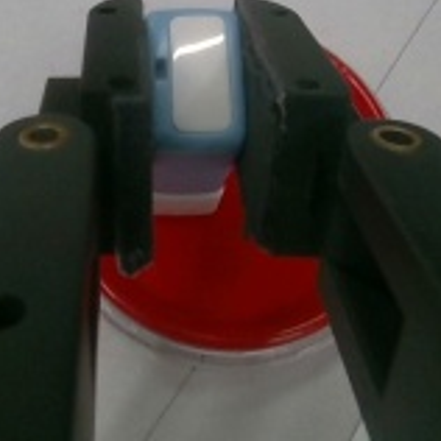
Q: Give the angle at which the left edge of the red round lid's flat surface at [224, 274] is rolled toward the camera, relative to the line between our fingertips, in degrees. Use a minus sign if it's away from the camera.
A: -1
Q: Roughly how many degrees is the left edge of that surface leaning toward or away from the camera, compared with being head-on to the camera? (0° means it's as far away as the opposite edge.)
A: 6 degrees toward
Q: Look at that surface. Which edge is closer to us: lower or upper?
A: Lower
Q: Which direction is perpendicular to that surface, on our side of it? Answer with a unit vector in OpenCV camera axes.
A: [0.10, -0.28, -0.96]
